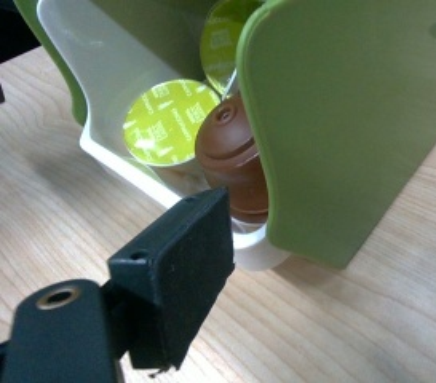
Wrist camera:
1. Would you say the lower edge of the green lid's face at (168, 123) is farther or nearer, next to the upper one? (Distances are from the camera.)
nearer
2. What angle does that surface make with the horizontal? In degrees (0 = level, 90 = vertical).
20 degrees
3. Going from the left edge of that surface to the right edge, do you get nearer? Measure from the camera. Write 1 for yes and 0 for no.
1
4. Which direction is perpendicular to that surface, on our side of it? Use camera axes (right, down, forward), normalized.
[-0.37, -0.36, -0.86]
